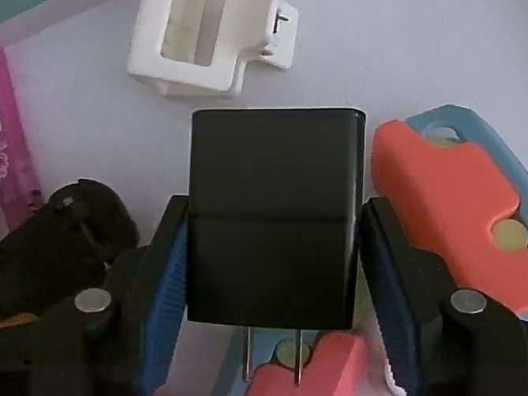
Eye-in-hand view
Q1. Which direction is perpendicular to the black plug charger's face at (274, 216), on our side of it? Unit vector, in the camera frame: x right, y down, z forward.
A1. [-0.16, -0.03, -0.99]

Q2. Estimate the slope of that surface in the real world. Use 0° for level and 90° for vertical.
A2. 2 degrees

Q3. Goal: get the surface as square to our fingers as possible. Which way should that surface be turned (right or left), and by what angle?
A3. Turn it 10 degrees right

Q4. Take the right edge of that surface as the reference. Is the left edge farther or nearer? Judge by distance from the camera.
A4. Farther

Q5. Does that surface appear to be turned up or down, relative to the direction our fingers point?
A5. Up

